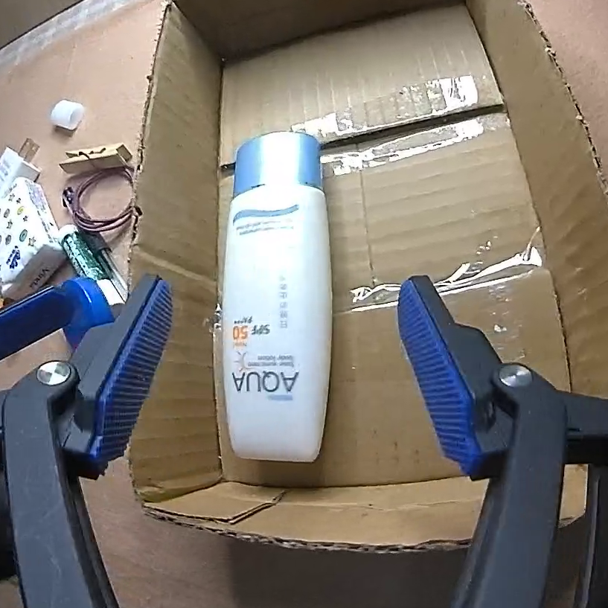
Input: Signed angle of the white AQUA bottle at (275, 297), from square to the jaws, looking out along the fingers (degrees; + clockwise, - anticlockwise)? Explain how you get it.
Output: Ends: upper (280, 131); lower (270, 461)
Axis, lower to upper (right, down, forward): [0.01, -0.98, 0.19]
Fingers: [-0.04, -0.53, 0.85]
Result: 2
